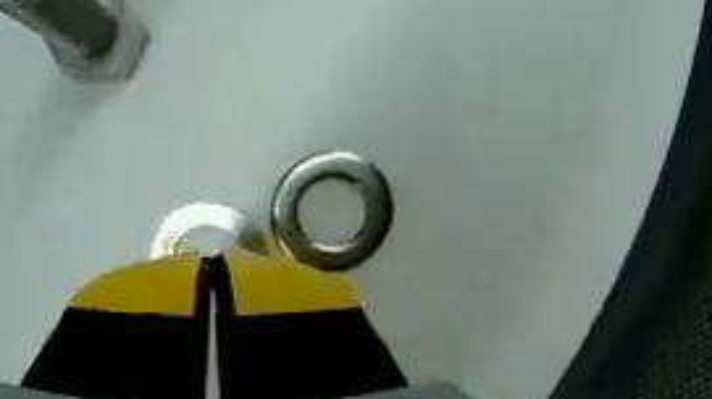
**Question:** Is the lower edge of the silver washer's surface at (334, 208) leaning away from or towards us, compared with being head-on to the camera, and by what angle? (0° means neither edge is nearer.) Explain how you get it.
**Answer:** Normal (right, down, forward): (0.11, 0.05, -0.99)
Result: 4 degrees away

